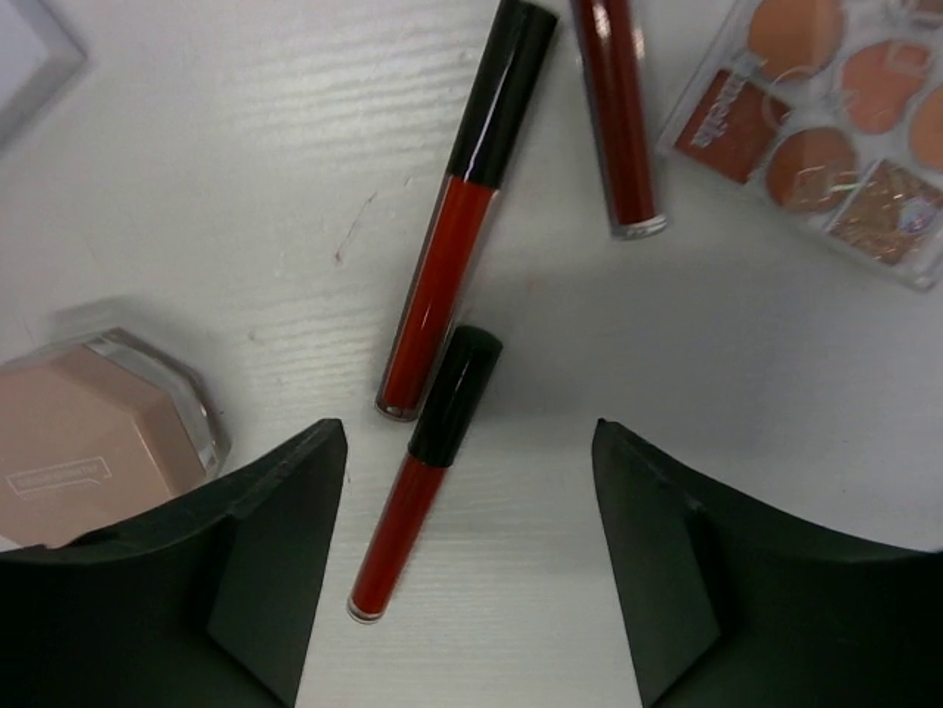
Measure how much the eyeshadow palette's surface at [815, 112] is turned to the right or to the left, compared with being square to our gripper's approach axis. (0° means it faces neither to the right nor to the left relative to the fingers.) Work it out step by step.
Normal (right, down, forward): [-0.18, 0.34, -0.92]
Fingers: [0.00, -0.76, 0.65]
Result: 11 degrees left

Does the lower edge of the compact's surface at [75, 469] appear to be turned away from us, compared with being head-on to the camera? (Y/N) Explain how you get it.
Normal (right, down, forward): [-0.11, 0.36, -0.93]
Result: Y

